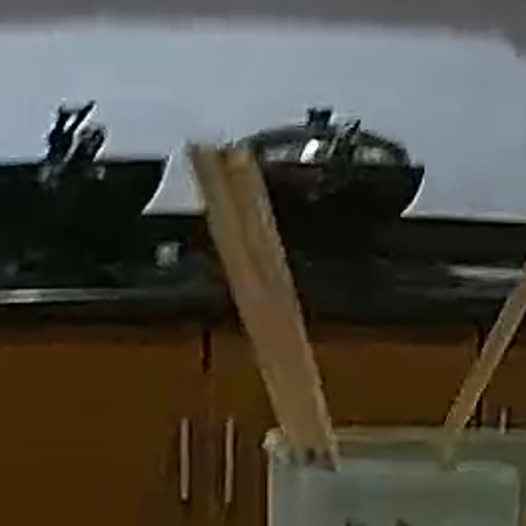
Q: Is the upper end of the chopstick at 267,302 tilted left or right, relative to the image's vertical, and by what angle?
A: left by 18°
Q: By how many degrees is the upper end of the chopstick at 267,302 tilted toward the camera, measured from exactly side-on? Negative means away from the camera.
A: 21
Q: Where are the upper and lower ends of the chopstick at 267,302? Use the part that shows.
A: 213,139 and 318,467
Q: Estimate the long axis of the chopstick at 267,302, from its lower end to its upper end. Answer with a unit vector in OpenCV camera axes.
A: (-0.28, -0.90, -0.32)
